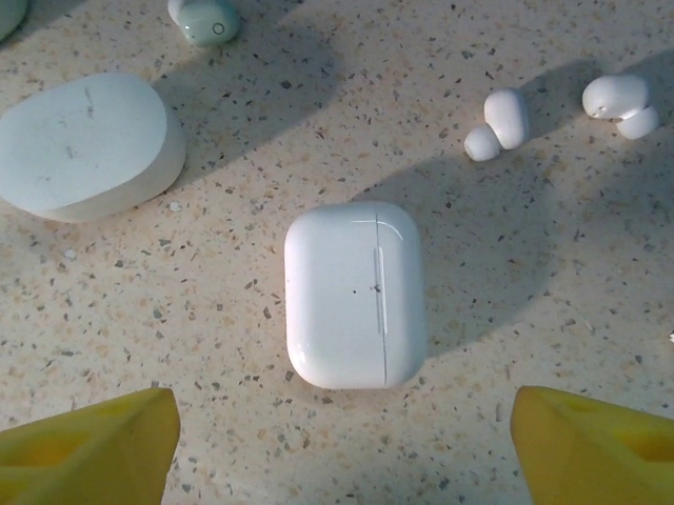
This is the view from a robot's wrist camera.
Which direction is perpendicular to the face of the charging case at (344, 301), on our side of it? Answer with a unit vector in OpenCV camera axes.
[-0.14, -0.11, -0.98]
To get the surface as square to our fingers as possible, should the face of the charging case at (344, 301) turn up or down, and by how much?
Turn it 32° down.
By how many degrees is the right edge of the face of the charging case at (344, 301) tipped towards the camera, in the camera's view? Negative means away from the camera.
7
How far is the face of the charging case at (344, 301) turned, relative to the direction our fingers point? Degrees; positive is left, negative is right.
8
